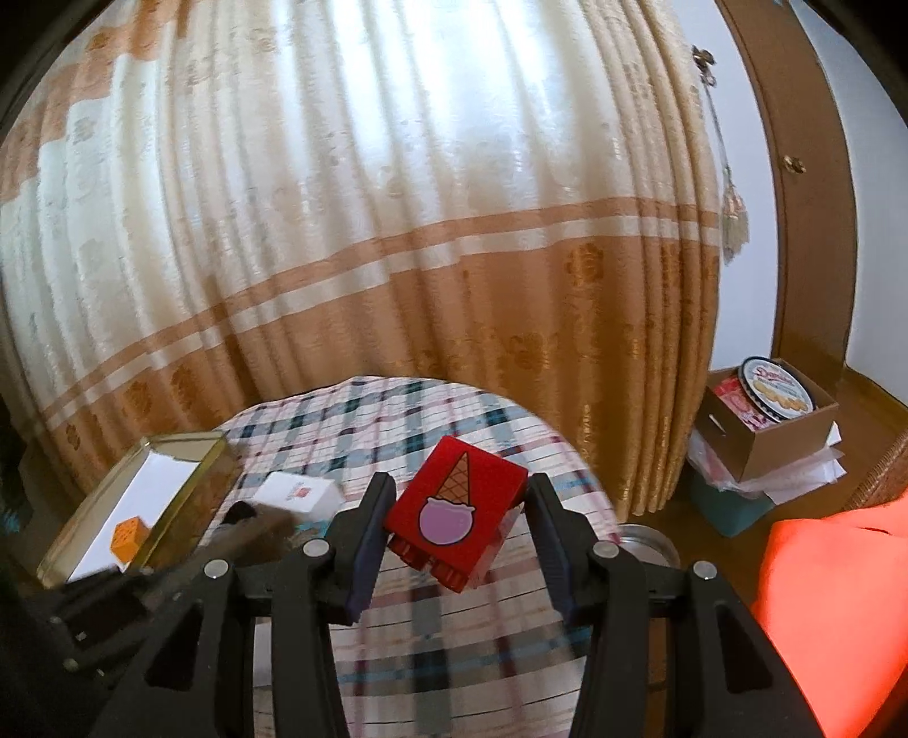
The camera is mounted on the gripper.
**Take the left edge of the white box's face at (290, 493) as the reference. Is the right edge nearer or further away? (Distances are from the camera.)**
nearer

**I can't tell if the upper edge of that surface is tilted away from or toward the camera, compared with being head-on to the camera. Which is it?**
away from the camera

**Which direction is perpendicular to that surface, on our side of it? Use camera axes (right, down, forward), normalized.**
[-0.21, -0.88, -0.43]

